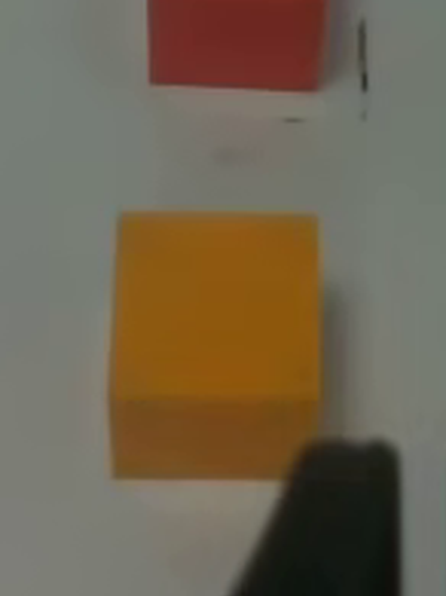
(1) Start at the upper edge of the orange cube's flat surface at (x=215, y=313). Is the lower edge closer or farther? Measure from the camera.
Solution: closer
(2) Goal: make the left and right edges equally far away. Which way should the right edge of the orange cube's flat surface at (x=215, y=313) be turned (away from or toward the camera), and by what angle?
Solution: turn it toward the camera by 1 degree
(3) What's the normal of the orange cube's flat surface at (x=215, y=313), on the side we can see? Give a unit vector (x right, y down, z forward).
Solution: [0.02, -0.49, -0.87]
